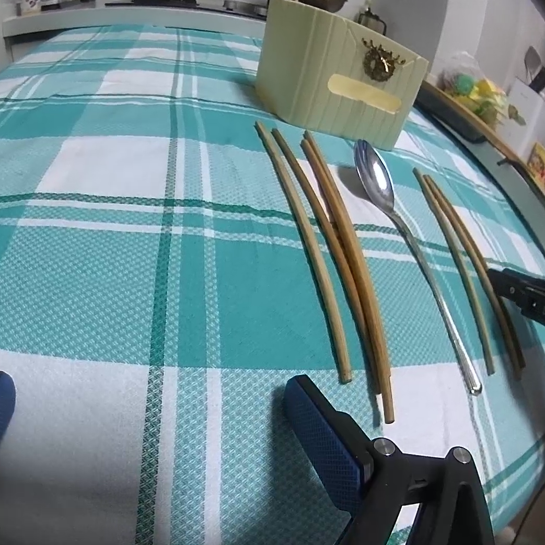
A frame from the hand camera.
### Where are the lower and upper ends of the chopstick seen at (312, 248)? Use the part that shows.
(348, 381) and (256, 121)

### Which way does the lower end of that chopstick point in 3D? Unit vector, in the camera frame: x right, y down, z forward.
[0.17, 0.77, -0.61]

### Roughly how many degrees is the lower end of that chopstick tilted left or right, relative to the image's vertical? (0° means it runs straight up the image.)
Right by 20°

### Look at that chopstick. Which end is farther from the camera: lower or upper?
Upper

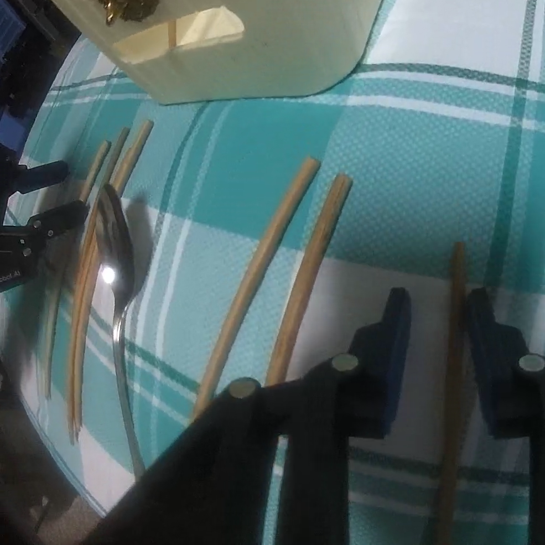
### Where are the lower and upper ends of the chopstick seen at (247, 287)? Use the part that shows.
(198, 421) and (315, 159)

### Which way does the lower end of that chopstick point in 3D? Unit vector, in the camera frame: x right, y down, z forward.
[-0.45, 0.88, 0.14]

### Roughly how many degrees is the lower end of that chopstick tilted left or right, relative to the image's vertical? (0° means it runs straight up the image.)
Left by 24°

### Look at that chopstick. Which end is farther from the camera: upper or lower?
Lower

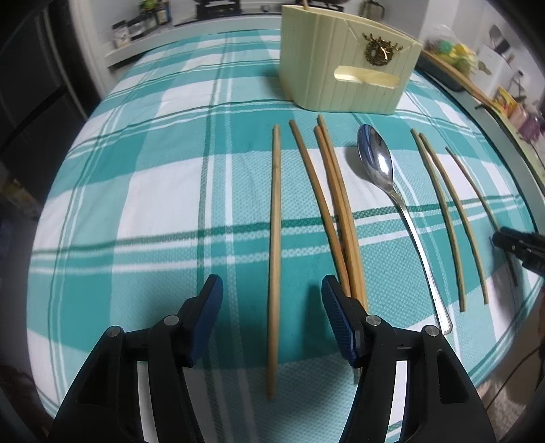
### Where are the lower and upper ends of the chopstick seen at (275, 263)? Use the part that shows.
(271, 399) and (276, 124)

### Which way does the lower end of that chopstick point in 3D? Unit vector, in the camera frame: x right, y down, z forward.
[-0.02, 0.88, -0.47]

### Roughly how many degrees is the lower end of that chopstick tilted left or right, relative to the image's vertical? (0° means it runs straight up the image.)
Left by 1°

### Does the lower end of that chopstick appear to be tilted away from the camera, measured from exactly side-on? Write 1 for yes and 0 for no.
0

